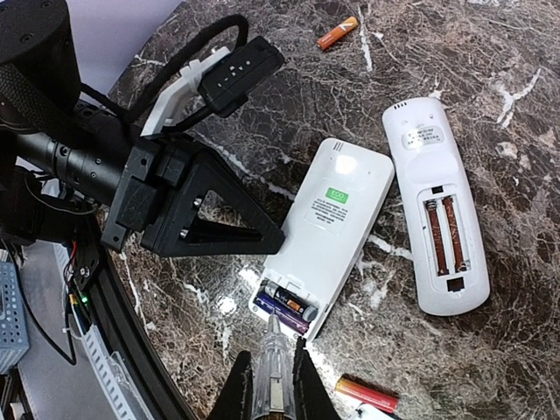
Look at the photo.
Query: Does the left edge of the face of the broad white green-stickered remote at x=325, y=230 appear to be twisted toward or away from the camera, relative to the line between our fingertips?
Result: Away
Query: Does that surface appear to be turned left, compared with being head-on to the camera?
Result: Yes
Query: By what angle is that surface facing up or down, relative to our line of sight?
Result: Up by 8°
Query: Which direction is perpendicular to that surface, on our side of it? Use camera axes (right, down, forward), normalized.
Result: (-0.44, -0.19, -0.88)
